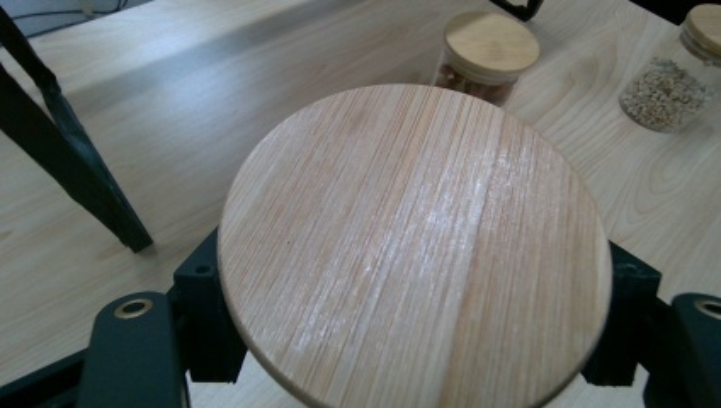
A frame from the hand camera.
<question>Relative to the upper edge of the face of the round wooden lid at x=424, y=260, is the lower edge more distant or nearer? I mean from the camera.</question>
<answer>Nearer</answer>
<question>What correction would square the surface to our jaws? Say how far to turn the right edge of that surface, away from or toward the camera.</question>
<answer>0 degrees</answer>
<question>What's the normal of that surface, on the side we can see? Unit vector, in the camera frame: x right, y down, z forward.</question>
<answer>(0.01, -0.55, -0.83)</answer>
